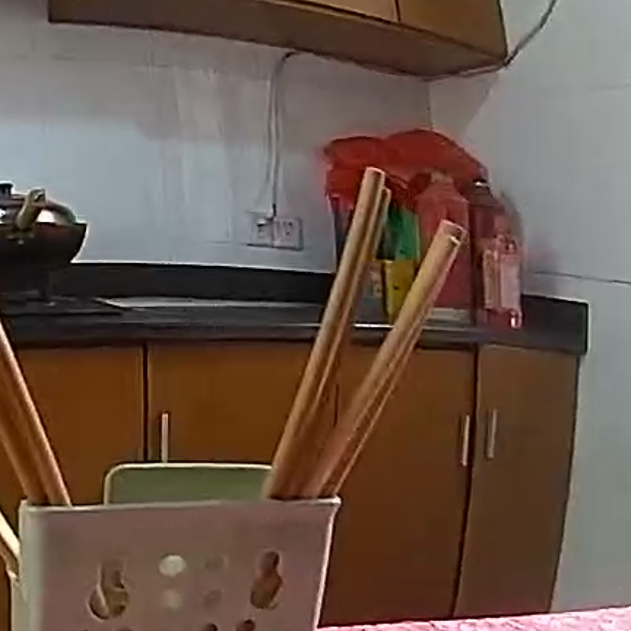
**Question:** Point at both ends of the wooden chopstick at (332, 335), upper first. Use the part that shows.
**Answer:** (378, 168) and (274, 500)

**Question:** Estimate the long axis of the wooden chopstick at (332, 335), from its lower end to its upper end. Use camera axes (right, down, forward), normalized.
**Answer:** x=0.34, y=-0.94, z=0.05

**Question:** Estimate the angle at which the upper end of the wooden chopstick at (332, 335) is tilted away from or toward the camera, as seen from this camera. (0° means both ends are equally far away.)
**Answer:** 2° away

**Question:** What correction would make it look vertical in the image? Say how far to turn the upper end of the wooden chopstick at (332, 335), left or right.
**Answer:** Turn it 17° left

